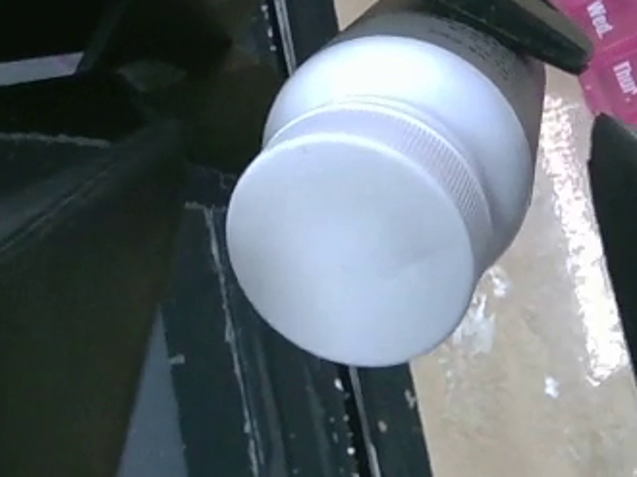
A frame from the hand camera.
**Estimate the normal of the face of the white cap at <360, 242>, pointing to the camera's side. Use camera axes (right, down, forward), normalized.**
[-0.34, 0.45, -0.82]

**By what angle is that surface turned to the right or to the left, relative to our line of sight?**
Left by 19 degrees

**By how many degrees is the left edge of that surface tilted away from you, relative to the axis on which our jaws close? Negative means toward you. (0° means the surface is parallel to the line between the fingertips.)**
15

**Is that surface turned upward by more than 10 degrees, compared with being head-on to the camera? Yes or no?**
No

